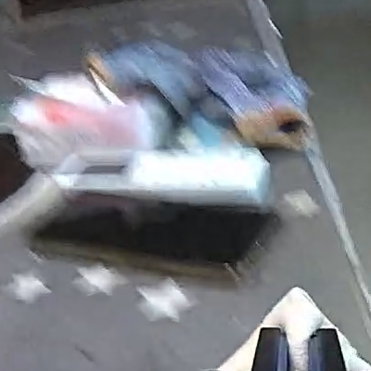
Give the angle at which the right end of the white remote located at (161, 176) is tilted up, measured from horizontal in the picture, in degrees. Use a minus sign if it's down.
-2
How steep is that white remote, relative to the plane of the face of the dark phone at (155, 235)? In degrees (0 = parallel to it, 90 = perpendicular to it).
0°.
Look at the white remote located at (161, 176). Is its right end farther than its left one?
No.
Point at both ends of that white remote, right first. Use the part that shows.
(270, 180) and (52, 171)
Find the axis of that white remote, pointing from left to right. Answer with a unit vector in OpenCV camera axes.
(0.92, 0.04, -0.39)
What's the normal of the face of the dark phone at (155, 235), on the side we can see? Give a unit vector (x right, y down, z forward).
(-0.15, -0.87, -0.47)
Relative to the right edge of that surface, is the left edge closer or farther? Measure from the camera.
Farther.
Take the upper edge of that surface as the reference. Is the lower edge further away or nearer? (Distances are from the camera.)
Nearer.
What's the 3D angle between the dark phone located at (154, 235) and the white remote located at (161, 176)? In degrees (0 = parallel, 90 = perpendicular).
3°.
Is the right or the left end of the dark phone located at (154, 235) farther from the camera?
Left.
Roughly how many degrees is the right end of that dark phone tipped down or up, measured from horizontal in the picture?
Down by 7°.
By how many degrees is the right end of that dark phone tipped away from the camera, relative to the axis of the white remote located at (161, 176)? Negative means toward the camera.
-2
